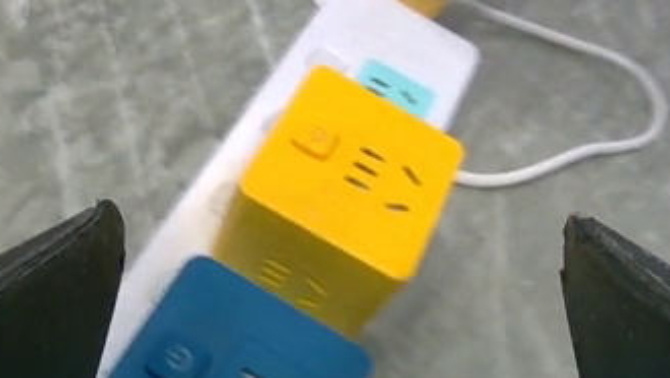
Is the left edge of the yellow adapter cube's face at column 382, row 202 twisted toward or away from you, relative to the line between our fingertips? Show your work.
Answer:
Normal (right, down, forward): (0.27, -0.47, -0.84)
Line between the fingertips: (1.00, 0.01, -0.05)
Result: toward me
